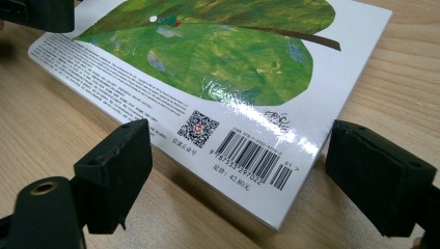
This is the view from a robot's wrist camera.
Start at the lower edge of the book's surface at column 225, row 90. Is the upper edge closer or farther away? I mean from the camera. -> farther away
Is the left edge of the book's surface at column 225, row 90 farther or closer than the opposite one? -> farther
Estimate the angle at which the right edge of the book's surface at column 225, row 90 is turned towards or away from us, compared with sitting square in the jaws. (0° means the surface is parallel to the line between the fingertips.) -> towards us by 10°
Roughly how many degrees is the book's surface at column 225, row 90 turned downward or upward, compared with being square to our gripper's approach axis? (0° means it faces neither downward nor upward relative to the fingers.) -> upward by 44°
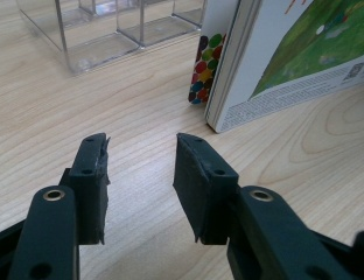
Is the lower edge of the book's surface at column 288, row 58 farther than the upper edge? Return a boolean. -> true
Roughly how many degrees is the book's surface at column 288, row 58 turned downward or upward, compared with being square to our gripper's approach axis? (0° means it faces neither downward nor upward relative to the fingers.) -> downward by 25°
